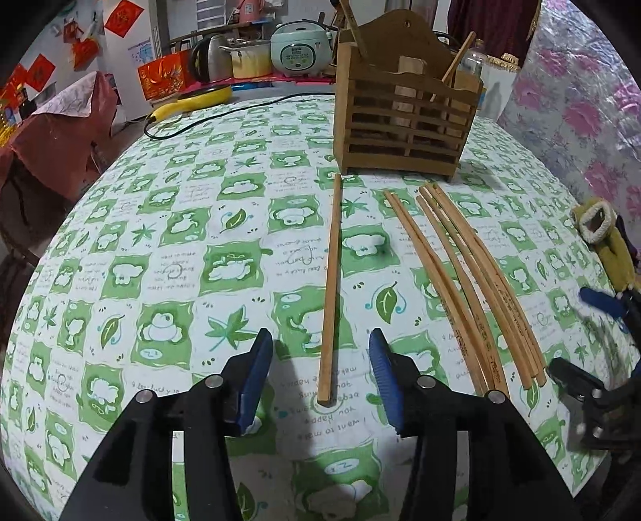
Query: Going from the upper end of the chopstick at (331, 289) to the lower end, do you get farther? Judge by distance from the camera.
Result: no
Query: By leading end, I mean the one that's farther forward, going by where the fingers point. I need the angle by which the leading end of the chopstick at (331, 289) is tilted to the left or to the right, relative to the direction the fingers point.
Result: 6 degrees right
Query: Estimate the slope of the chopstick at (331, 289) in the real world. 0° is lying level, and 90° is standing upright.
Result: 0 degrees
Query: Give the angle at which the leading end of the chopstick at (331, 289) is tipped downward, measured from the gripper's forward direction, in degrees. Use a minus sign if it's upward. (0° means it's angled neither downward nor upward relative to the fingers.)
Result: -37
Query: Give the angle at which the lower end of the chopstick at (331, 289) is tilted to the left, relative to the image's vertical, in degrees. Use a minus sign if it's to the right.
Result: 4
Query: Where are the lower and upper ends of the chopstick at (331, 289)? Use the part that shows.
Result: (322, 404) and (338, 172)
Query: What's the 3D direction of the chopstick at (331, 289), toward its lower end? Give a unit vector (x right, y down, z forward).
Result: x=-0.08, y=0.75, z=-0.65
